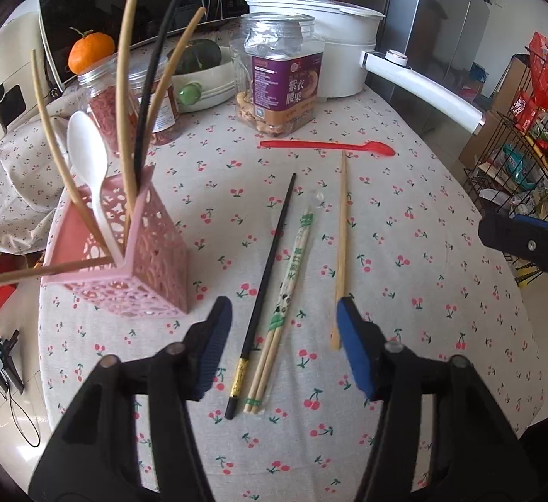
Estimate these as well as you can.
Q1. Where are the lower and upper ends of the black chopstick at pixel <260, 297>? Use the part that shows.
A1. <228, 419> and <294, 173>

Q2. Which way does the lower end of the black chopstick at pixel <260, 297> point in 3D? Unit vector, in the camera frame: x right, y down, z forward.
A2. (-0.23, 0.86, -0.46)

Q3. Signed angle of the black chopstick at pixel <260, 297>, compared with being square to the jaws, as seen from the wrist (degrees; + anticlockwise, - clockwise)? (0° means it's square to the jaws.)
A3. -18

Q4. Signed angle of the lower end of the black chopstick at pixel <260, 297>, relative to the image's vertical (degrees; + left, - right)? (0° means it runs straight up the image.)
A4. 15

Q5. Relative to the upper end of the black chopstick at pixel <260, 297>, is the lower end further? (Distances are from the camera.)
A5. nope

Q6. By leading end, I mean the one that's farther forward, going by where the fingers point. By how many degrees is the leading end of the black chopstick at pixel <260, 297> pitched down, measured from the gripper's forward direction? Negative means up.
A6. -44

